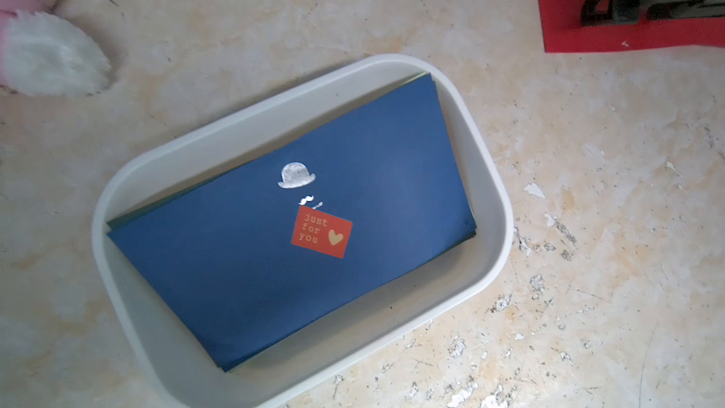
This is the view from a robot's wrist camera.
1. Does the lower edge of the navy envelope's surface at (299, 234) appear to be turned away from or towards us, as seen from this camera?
away
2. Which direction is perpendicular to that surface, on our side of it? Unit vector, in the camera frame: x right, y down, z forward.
[0.12, 0.13, -0.98]
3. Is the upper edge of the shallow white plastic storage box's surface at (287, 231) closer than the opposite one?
yep
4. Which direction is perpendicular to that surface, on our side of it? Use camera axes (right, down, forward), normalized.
[0.12, 0.13, -0.98]
